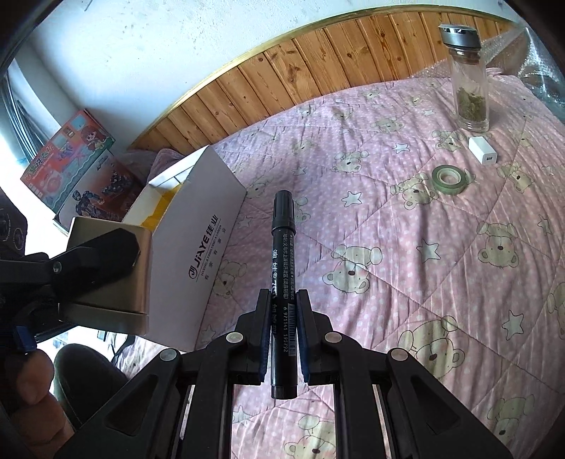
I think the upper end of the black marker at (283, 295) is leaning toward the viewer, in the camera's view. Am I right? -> No
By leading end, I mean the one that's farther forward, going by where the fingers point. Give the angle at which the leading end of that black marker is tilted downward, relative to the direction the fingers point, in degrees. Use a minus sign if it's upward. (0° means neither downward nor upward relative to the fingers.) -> -44
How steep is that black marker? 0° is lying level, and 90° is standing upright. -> 6°
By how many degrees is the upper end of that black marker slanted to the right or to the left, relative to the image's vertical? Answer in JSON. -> {"direction": "none", "degrees": 0}
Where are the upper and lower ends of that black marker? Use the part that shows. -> (282, 190) and (283, 399)
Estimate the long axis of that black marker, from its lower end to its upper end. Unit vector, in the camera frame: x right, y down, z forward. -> (0.00, -0.83, 0.56)
